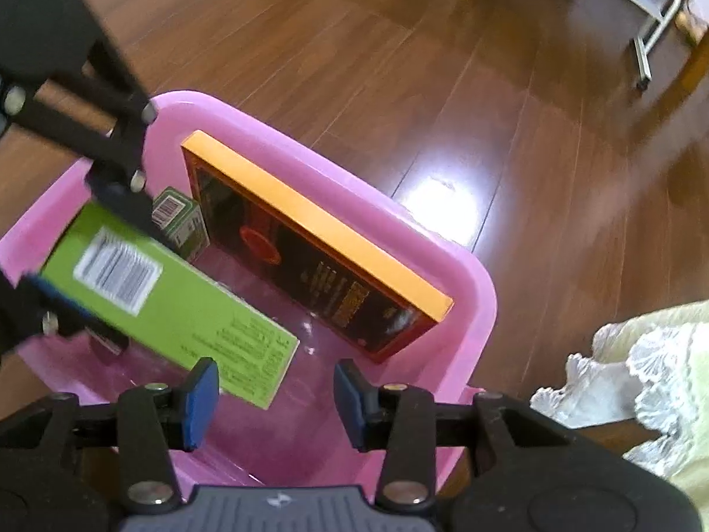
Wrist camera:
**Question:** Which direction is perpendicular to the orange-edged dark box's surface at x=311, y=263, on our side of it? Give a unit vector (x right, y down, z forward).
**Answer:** [-0.53, 0.71, -0.47]

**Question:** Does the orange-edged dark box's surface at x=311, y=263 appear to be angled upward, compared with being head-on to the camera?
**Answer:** No

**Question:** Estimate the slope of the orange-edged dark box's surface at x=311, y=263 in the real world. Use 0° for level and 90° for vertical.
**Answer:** 90 deg

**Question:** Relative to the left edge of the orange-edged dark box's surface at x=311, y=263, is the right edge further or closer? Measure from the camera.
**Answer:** Closer

